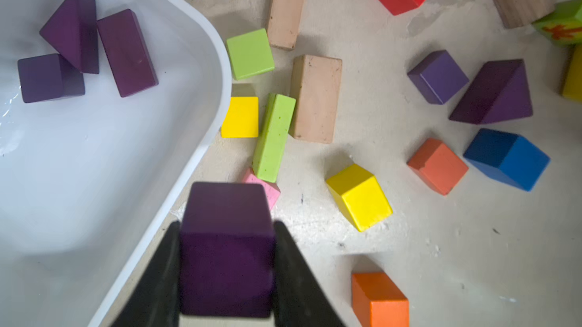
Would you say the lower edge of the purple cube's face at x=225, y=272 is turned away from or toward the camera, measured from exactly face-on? away
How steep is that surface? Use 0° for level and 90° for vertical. 4°
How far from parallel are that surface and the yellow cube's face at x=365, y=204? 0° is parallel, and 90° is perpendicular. 3°
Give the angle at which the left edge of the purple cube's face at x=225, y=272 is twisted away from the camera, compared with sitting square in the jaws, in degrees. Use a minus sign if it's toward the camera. 2
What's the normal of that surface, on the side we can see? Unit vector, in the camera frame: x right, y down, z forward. x=0.18, y=0.25, z=-0.95
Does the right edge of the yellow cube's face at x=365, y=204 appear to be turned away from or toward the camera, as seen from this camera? away
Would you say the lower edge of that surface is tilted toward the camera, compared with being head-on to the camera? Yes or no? no
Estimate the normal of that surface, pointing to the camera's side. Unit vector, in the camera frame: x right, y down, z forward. x=0.22, y=0.28, z=-0.93
